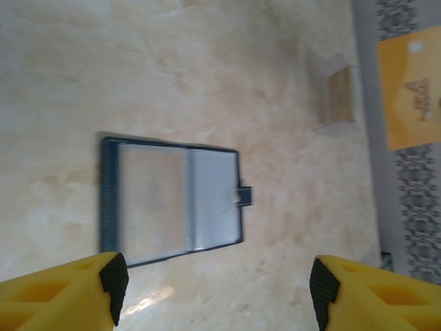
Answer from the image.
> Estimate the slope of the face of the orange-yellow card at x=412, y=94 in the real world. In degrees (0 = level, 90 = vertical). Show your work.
Normal (right, down, forward): x=-0.42, y=0.20, z=-0.88
Up: x=0.69, y=-0.09, z=-0.72
Result: 71°
